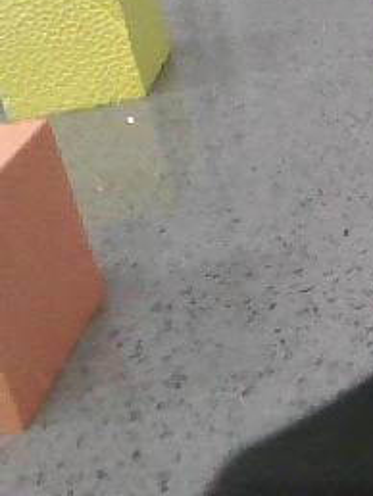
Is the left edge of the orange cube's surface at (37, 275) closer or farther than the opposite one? closer
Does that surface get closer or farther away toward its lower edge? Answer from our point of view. closer
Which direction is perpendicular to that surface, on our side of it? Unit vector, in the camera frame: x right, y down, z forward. x=0.93, y=-0.11, z=-0.34
